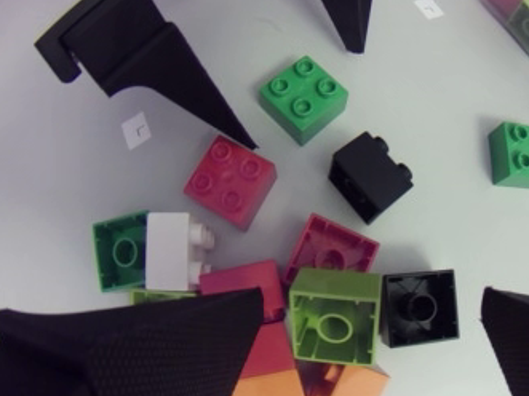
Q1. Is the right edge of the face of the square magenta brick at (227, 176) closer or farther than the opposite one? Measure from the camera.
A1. closer

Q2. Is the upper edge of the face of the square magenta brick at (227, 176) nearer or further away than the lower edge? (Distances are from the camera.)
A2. further away

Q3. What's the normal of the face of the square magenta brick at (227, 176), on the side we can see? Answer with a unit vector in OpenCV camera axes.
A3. (-0.11, -0.25, -0.96)

